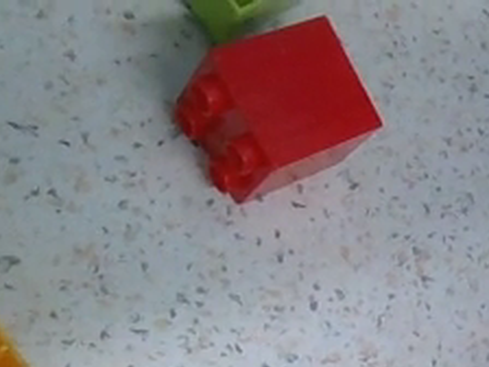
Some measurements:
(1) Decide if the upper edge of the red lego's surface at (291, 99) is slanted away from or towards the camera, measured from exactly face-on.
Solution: away from the camera
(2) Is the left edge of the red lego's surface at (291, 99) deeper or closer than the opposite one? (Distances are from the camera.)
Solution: closer
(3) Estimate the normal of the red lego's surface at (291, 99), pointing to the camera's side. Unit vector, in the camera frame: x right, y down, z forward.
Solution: x=0.31, y=-0.33, z=-0.89
